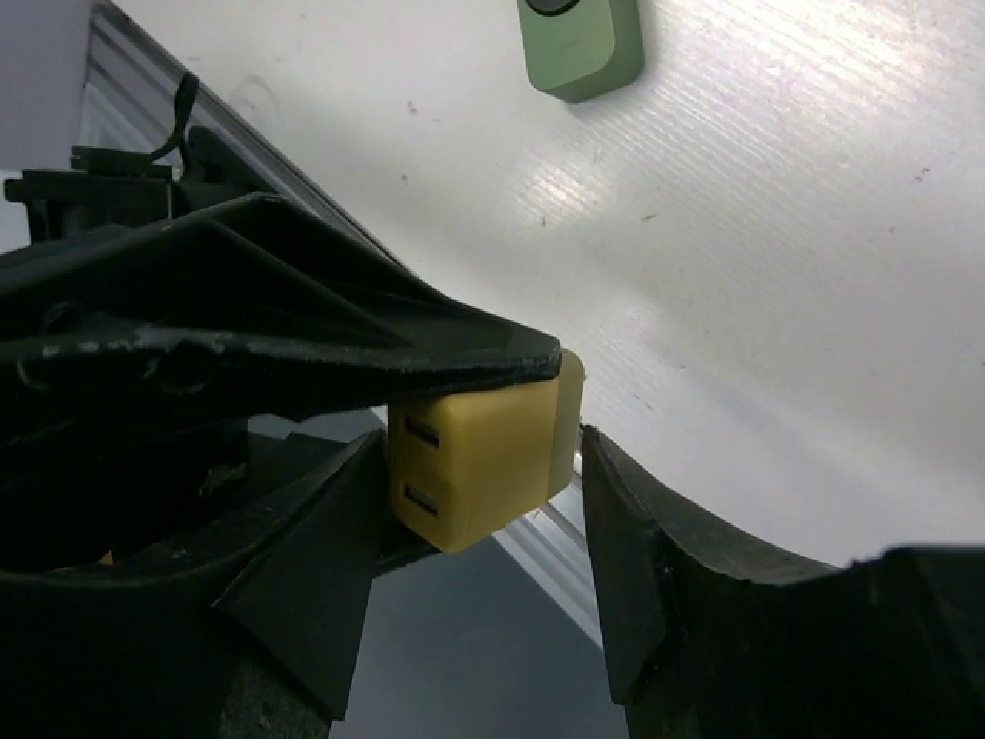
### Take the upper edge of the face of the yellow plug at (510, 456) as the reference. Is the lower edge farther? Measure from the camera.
Yes

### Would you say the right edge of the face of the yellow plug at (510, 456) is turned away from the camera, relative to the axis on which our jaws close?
Yes

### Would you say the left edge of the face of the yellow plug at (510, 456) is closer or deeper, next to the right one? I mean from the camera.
Closer

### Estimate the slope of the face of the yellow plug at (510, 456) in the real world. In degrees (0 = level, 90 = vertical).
78 deg

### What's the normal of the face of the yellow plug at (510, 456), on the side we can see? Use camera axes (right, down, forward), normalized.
x=0.65, y=0.32, z=-0.69

